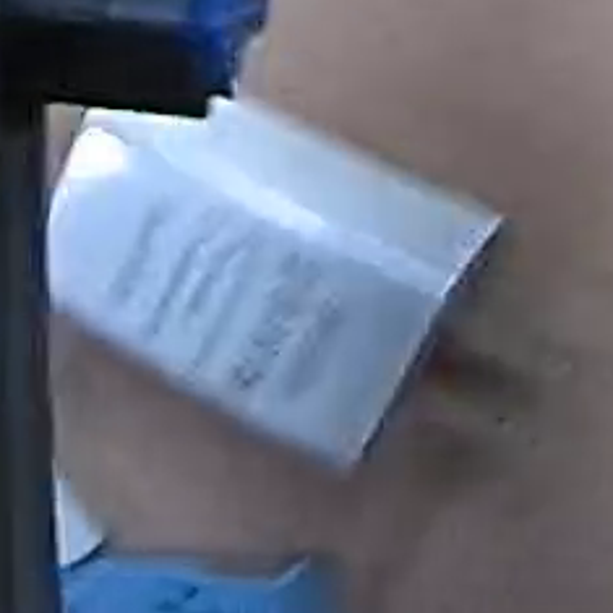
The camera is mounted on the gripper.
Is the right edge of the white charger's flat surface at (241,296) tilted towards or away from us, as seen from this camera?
Towards
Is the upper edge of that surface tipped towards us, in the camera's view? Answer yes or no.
Yes
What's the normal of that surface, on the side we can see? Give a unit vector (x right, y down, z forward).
[-0.38, 0.41, -0.83]
